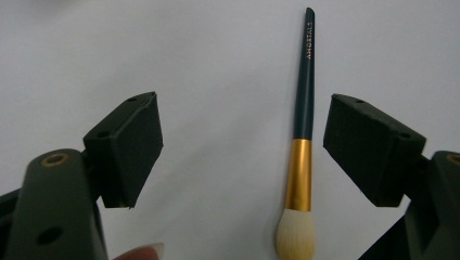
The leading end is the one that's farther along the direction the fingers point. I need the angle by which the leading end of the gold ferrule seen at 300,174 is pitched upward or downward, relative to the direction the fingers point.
up by 61°
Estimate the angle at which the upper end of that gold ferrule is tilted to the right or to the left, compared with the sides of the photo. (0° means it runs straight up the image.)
right by 3°
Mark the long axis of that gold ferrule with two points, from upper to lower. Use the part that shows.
302,139 and 298,210
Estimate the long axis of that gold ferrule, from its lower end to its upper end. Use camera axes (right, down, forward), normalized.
(0.11, -0.97, 0.20)
